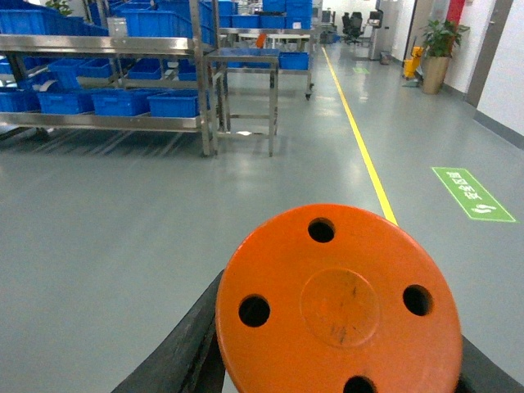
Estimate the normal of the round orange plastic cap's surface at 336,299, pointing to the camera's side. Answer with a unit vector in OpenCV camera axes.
x=-0.07, y=-0.24, z=-0.97
